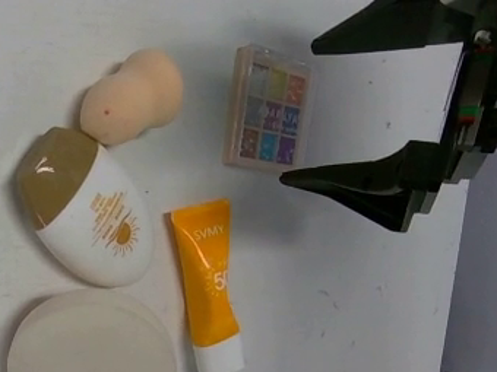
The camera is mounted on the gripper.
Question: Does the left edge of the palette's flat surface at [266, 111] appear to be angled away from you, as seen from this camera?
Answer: nope

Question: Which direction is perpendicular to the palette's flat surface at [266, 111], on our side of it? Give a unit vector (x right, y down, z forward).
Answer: (0.78, 0.03, -0.63)

